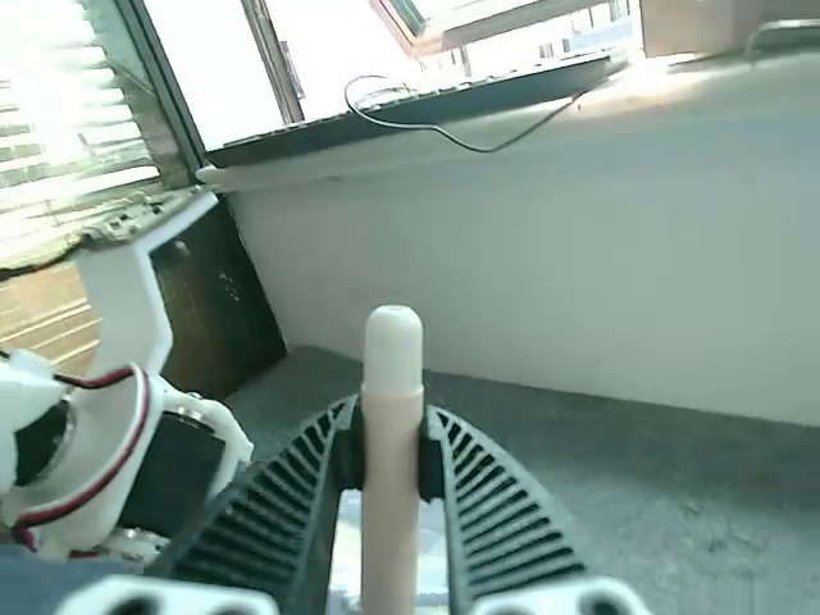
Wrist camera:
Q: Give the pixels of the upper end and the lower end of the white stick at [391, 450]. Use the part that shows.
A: [393, 307] and [388, 614]
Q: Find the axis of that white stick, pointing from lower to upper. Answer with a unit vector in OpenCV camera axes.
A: [0.02, -0.99, -0.13]
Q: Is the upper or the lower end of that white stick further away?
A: lower
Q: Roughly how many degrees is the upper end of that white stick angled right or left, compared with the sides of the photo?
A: right by 1°
